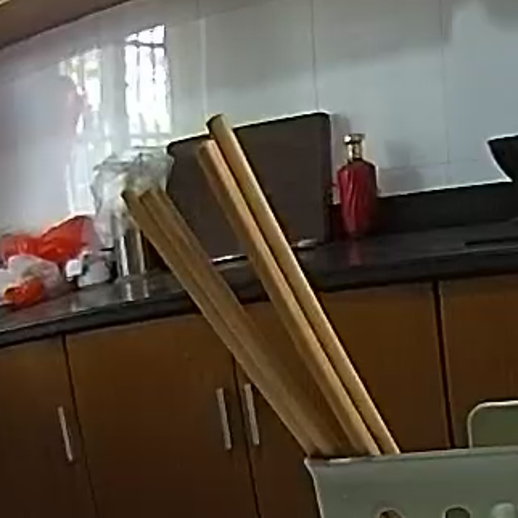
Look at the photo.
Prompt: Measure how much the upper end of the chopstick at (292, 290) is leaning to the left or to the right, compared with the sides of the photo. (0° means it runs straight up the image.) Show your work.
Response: Ends: upper (203, 121); lower (387, 458)
Result: left by 29°

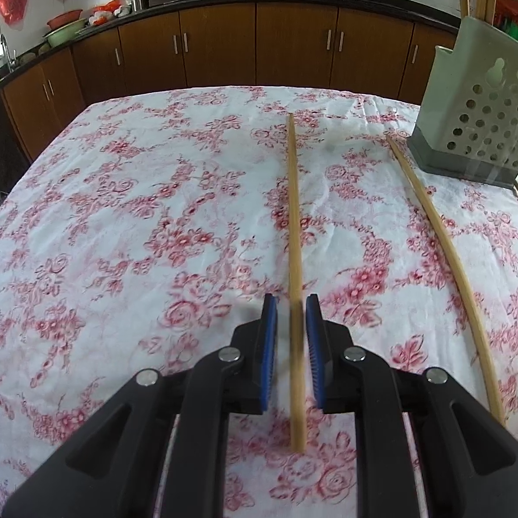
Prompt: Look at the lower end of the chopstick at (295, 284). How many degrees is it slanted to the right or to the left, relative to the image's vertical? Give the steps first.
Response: Ends: lower (298, 452); upper (291, 113)
Result: right by 1°

